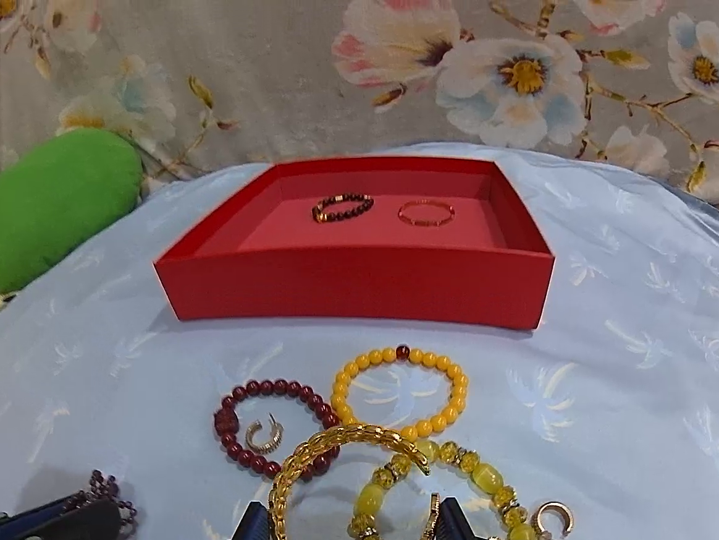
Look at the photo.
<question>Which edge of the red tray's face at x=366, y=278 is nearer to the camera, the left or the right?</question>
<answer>Right</answer>
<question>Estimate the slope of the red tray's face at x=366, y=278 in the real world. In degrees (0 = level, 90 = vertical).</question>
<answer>89 degrees</answer>
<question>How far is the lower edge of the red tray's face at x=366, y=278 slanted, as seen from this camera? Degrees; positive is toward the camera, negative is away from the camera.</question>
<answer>-33</answer>
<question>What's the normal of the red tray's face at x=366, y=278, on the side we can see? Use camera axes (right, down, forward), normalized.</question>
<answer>x=-0.16, y=0.53, z=-0.84</answer>
